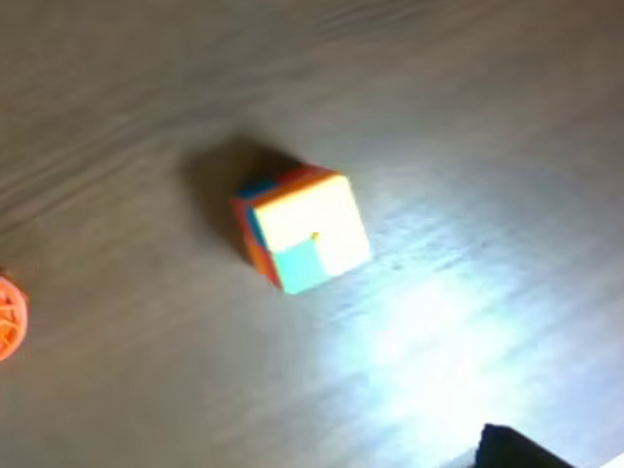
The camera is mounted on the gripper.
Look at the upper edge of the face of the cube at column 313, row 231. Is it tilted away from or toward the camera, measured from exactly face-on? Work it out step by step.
Normal (right, down, forward): [0.38, 0.23, -0.90]
Result: toward
